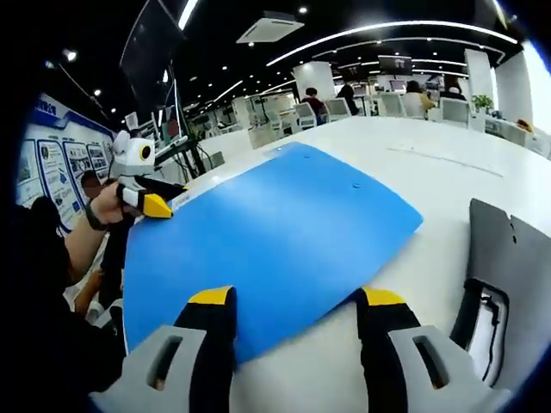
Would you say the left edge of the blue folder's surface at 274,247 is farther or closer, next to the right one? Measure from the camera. Farther
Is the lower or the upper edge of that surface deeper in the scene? Upper
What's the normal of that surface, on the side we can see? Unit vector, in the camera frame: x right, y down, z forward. [-0.22, -0.75, -0.62]
